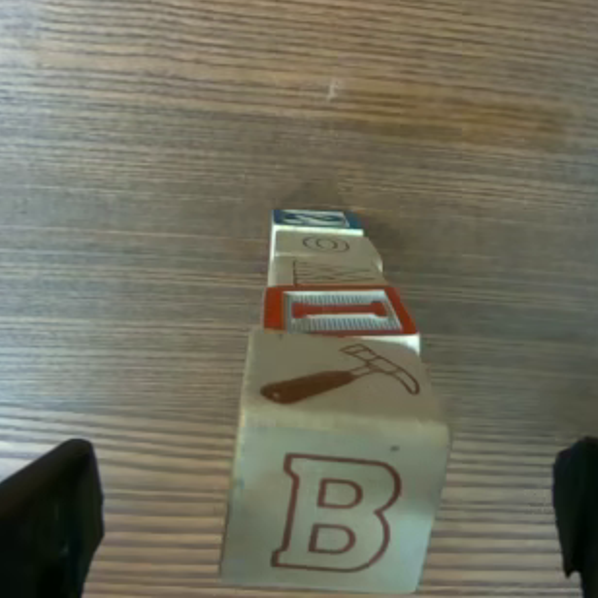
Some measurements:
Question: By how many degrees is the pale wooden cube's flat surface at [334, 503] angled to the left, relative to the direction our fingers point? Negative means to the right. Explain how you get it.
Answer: Normal (right, down, forward): (0.00, 0.31, -0.95)
Fingers: (0.06, -0.51, 0.86)
Result: -4

